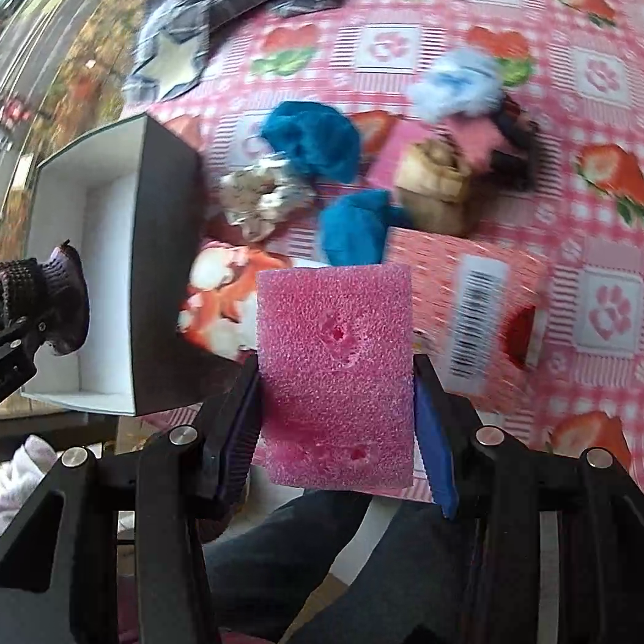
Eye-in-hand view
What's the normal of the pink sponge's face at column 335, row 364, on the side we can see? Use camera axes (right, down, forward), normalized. [-0.08, -0.02, -1.00]
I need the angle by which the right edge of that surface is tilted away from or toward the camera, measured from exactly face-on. toward by 3 degrees
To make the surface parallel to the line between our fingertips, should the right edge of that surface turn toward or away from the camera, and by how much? turn it away from the camera by 3 degrees
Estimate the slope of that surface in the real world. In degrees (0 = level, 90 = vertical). 12 degrees
